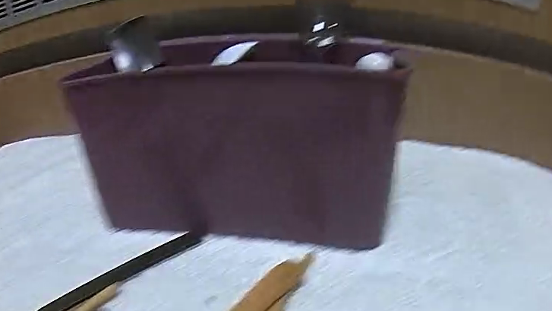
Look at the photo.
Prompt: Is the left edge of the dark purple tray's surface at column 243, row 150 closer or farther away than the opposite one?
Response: farther away

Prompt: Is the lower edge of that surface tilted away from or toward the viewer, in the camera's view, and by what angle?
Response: 26° away from the viewer

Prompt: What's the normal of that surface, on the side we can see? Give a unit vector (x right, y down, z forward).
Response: (-0.23, 0.42, -0.88)

